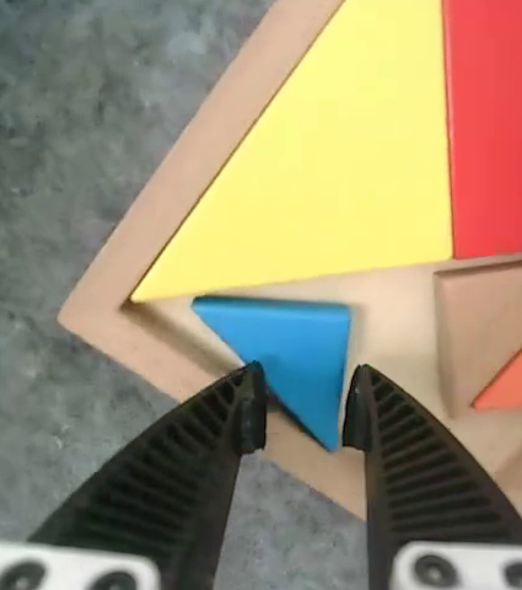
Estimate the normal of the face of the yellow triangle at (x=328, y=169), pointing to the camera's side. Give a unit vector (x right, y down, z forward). x=-0.05, y=0.25, z=-0.97
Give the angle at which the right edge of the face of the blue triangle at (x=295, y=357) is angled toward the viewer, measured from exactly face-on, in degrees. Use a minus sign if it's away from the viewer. 0
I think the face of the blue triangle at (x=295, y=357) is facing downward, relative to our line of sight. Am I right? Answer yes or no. yes
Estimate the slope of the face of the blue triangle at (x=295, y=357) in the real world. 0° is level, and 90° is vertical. 3 deg
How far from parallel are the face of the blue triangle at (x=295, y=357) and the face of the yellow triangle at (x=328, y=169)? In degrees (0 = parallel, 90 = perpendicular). 3 deg
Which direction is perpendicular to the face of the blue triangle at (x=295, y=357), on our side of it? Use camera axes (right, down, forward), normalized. x=-0.06, y=0.30, z=-0.95
